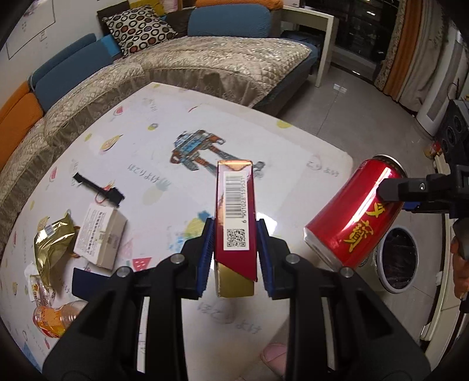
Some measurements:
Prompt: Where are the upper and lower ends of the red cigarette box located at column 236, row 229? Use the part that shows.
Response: column 237, row 160 and column 234, row 297

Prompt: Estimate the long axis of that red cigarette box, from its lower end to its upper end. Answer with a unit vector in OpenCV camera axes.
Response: (0.02, -0.95, 0.30)

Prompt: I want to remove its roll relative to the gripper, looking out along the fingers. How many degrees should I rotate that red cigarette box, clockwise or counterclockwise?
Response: turn it 1 deg counterclockwise

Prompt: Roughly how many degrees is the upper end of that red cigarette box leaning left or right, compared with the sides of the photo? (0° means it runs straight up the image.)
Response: 1 deg right

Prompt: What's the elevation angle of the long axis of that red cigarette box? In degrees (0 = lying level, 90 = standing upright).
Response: 14 deg

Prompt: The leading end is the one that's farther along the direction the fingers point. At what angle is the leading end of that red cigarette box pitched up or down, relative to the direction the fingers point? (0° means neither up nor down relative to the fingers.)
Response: 55 deg up

